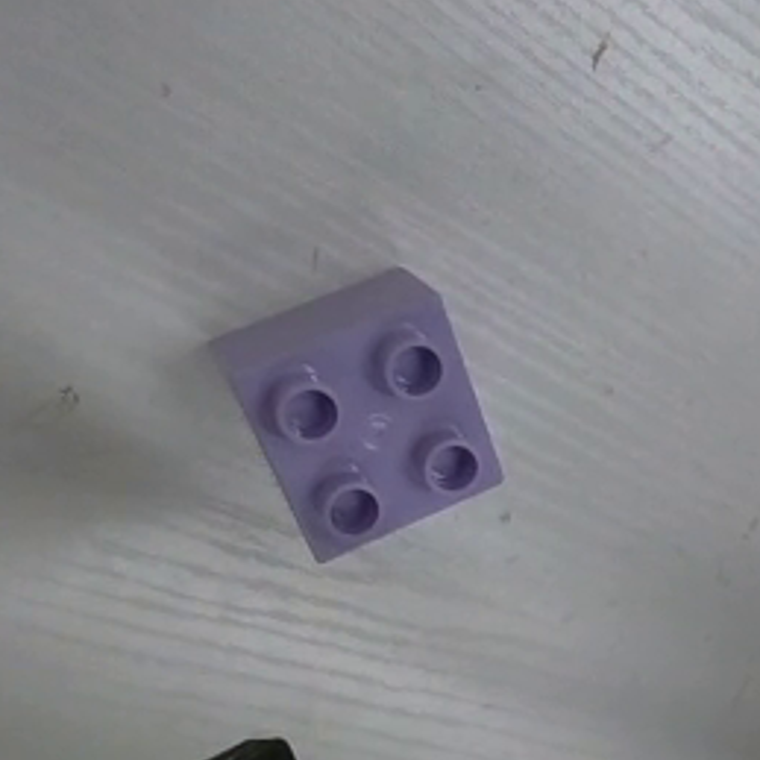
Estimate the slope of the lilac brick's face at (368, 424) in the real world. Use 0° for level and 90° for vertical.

3 degrees

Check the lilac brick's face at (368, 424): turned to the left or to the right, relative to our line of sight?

To the right

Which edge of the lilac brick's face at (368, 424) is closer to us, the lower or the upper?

The upper edge

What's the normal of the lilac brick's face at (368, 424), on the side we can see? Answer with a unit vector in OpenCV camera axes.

[0.23, 0.22, -0.95]

